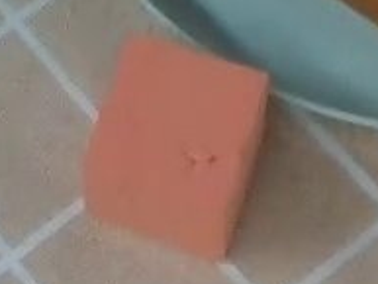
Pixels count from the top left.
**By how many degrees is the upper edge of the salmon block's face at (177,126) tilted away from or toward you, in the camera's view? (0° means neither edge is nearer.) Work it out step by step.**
Normal (right, down, forward): [-0.01, -0.36, -0.93]
Result: Away from me by 21 deg.

